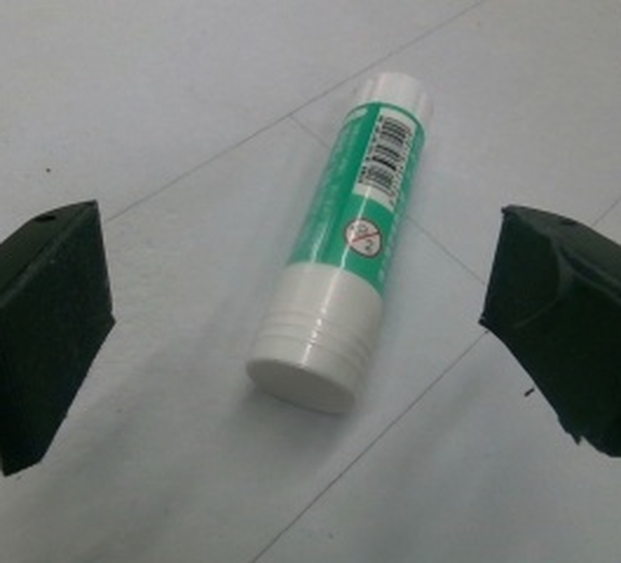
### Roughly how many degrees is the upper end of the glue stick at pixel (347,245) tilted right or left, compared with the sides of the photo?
17 degrees right

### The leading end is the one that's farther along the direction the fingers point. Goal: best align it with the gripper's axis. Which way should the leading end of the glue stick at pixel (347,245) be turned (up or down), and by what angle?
turn it 46 degrees down

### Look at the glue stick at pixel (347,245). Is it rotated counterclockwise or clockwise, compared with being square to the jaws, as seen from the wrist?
clockwise

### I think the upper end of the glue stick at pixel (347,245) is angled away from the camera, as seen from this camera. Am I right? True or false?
true

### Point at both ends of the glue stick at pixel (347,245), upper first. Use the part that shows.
(399,74) and (299,405)

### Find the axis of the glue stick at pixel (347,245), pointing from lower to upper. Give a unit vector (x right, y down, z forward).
(0.28, -0.85, 0.45)

